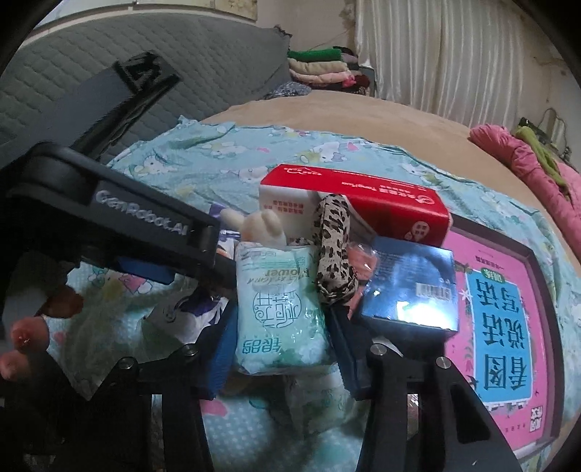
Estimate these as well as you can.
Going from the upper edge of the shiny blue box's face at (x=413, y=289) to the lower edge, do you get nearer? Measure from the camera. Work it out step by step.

Normal (right, down, forward): x=-0.10, y=-0.69, z=-0.72
Result: yes

